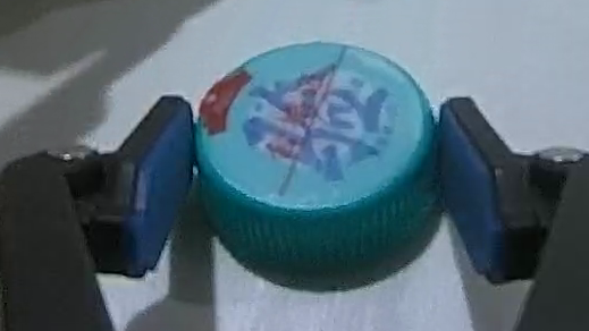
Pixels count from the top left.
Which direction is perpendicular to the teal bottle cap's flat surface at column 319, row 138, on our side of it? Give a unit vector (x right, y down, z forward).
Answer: [-0.08, -0.54, -0.84]
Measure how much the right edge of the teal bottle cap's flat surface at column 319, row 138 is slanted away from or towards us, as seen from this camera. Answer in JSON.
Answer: {"direction": "towards", "degrees": 4}
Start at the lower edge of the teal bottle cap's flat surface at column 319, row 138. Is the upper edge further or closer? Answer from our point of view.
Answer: further
